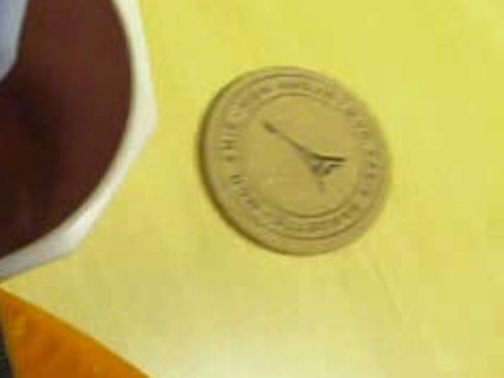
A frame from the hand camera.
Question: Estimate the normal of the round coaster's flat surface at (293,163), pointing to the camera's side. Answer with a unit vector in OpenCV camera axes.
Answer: (0.41, -0.28, -0.87)

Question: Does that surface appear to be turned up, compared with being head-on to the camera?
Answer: yes

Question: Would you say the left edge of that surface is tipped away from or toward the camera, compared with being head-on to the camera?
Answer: toward the camera

